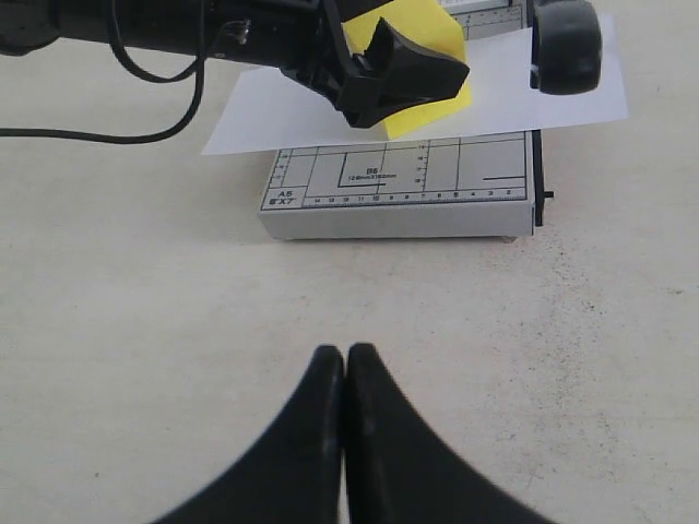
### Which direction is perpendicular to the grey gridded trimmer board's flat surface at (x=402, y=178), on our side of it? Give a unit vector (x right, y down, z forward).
[-0.27, -0.55, -0.79]

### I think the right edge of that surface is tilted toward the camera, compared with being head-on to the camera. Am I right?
Yes.

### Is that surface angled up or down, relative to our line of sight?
Up.

